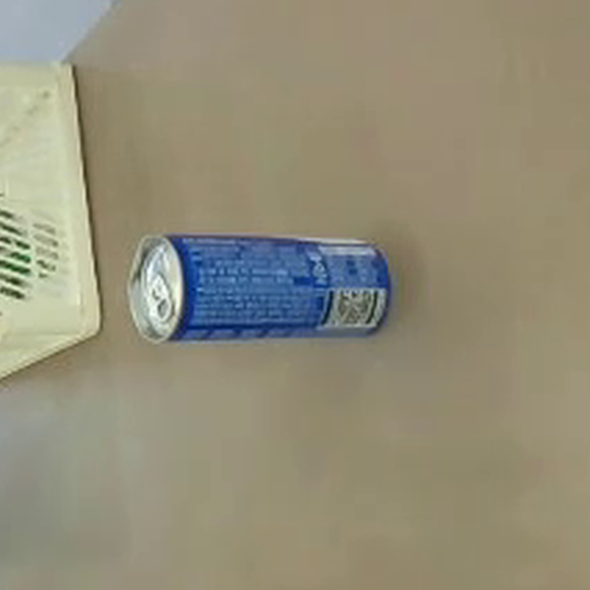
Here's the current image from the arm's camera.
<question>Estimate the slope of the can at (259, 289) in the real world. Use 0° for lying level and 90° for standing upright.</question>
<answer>83°</answer>
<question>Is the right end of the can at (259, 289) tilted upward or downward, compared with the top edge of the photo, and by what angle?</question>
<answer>1° down</answer>
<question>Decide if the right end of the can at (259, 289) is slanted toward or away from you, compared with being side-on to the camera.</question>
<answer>away</answer>
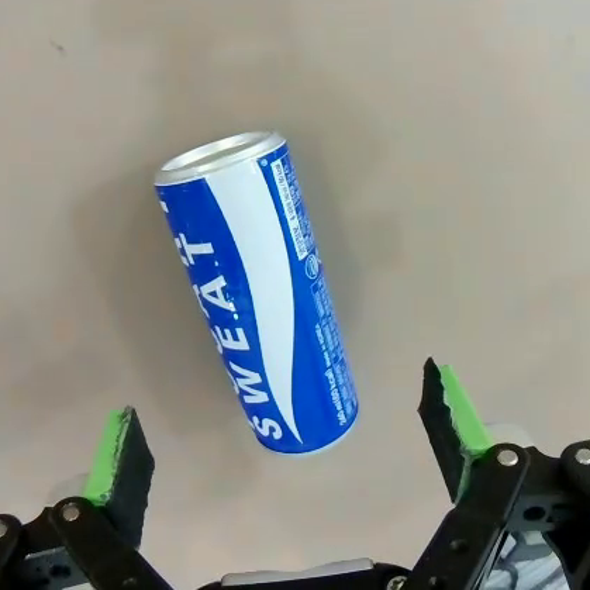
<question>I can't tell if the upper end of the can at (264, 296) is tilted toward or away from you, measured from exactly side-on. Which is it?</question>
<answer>toward</answer>
